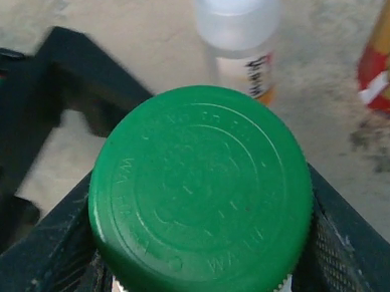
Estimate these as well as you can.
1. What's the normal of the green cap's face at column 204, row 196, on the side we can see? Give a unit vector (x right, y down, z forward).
x=0.01, y=-0.32, z=-0.95
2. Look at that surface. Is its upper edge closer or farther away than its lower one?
farther away
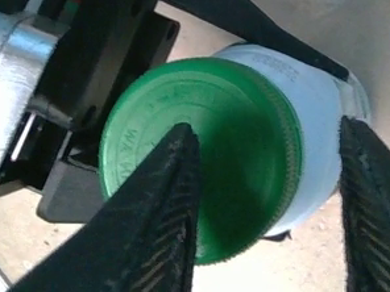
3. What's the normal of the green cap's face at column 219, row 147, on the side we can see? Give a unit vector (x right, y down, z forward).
x=-0.21, y=0.10, z=-0.97
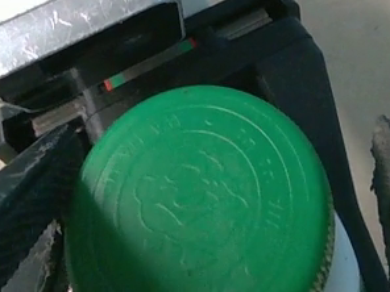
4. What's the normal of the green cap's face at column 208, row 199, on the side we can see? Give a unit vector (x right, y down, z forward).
x=-0.14, y=-0.30, z=-0.94
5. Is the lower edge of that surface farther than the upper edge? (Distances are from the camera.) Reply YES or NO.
NO
